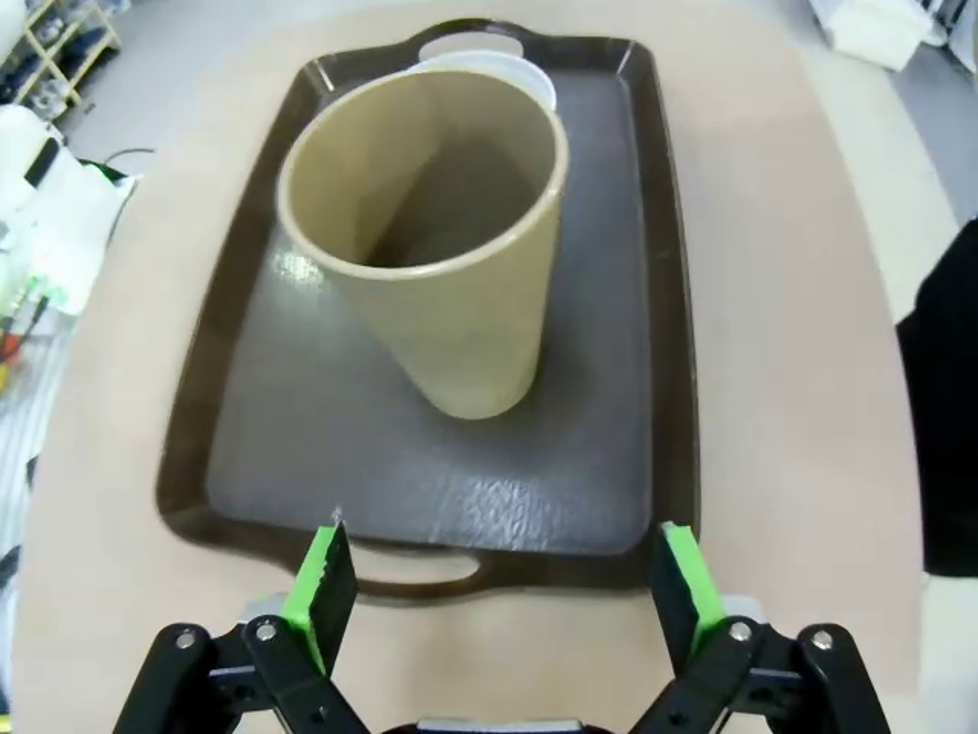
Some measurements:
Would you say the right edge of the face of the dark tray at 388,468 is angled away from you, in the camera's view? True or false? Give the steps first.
Normal (right, down, forward): (-0.12, -0.39, -0.91)
Result: false
